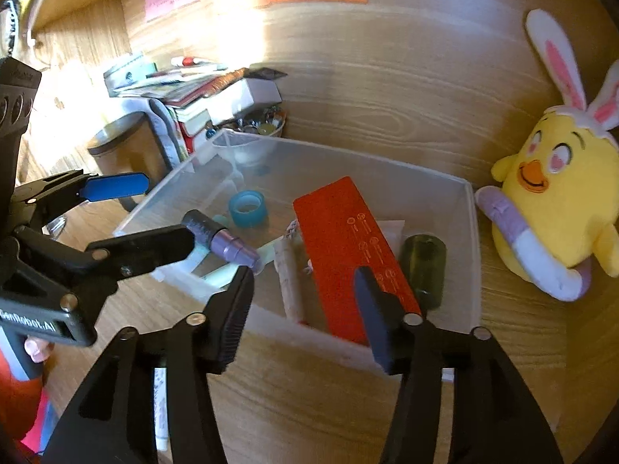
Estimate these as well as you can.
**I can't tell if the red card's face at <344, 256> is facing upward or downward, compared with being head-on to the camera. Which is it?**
up

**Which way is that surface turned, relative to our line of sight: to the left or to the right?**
left

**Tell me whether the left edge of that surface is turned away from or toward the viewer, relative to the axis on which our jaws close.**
away

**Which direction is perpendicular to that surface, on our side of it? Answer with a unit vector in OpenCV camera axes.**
(-0.28, -0.52, -0.80)

